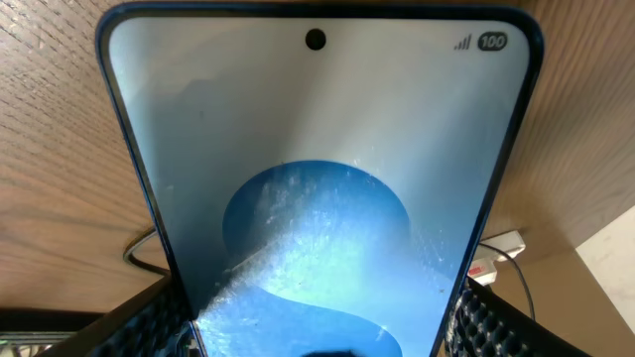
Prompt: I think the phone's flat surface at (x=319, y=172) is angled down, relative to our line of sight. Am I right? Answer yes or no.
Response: yes

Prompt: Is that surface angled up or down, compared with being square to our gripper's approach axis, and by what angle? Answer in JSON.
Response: {"direction": "down", "degrees": 2}

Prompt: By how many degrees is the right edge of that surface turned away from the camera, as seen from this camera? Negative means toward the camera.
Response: -2

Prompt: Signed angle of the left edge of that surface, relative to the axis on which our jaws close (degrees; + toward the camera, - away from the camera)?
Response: -1

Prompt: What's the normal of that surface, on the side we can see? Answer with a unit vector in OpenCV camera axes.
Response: [-0.03, 0.46, -0.89]

